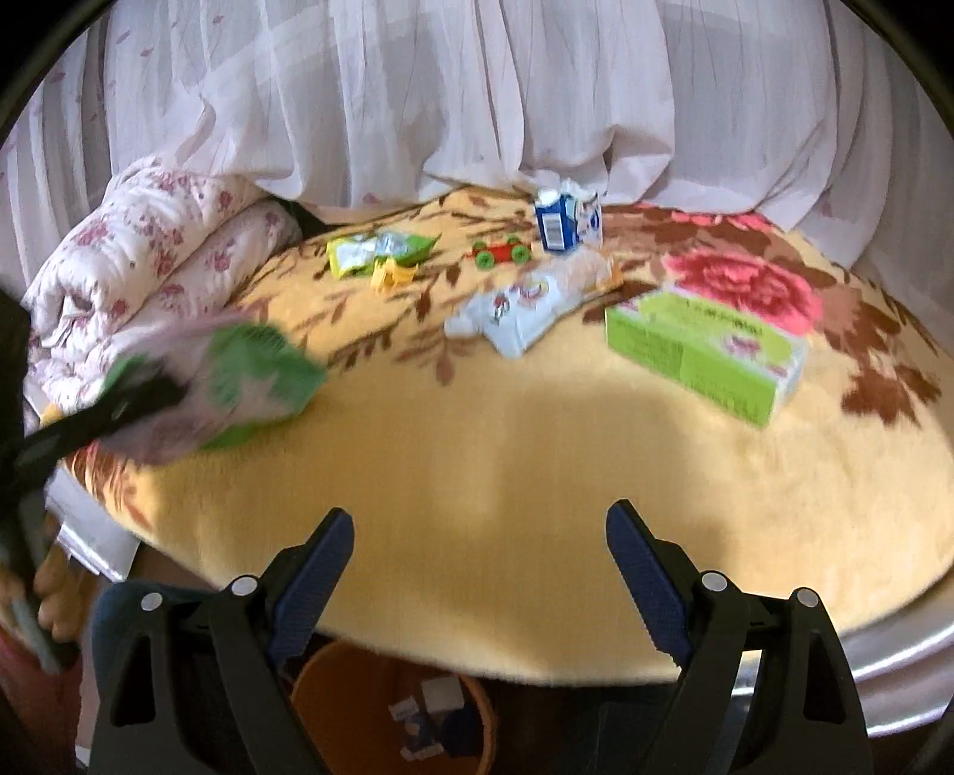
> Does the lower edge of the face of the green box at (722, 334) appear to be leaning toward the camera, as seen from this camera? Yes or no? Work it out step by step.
Normal (right, down, forward): [-0.21, -0.82, -0.54]
Result: Yes
